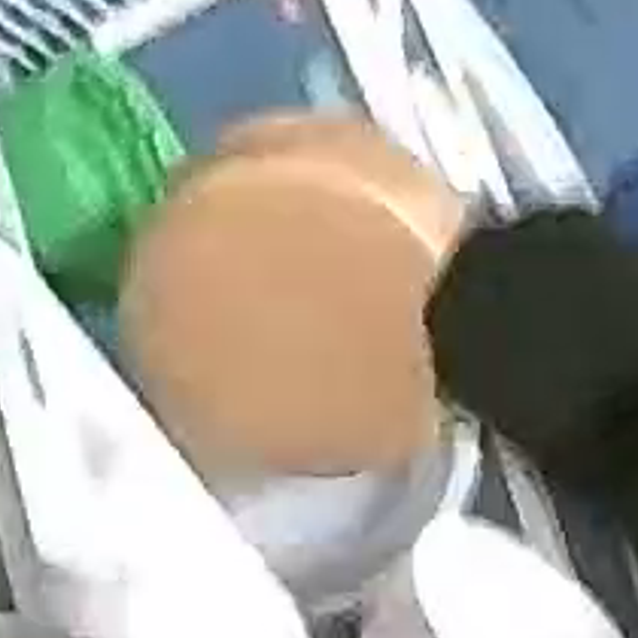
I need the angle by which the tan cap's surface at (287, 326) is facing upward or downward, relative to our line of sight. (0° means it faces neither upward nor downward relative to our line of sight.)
16° down

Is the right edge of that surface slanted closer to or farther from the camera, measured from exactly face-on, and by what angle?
1° farther

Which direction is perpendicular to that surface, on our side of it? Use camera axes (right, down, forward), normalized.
(0.03, 0.26, -0.96)

